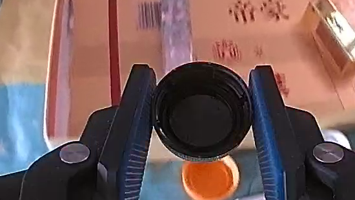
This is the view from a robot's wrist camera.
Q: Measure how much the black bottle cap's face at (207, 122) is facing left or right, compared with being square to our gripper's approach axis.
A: 2° right
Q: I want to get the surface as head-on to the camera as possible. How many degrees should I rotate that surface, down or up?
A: Turn it 4° down
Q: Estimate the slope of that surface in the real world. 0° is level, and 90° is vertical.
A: 26°
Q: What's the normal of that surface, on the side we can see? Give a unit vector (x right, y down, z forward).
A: x=-0.03, y=-0.13, z=-0.99
